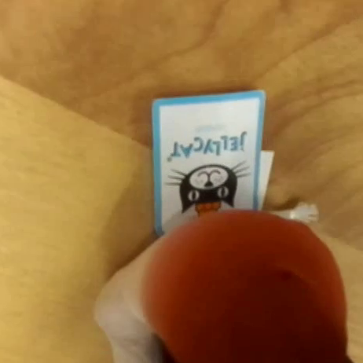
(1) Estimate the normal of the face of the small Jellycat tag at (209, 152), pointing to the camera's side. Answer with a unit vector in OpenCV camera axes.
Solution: (0.18, 0.31, -0.94)
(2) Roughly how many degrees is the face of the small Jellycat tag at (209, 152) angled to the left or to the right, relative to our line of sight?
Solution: right by 13°
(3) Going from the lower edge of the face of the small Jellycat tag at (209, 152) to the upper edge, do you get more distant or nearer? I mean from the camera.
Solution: nearer
